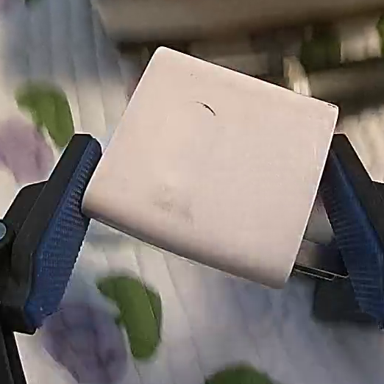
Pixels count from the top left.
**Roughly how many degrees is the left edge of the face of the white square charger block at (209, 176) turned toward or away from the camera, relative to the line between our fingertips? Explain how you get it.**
Normal (right, down, forward): [-0.01, -0.21, -0.98]
Line between the fingertips: [1.00, 0.01, -0.02]
Result: 0°

